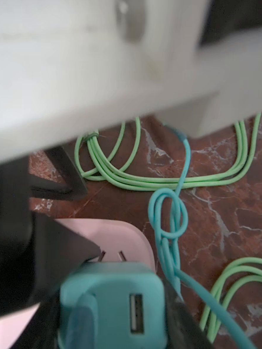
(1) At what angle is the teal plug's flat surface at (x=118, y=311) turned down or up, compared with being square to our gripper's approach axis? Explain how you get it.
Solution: Normal (right, down, forward): x=0.11, y=-0.29, z=-0.95
Fingers: x=-0.11, y=-0.46, z=0.88
Result: up by 44°
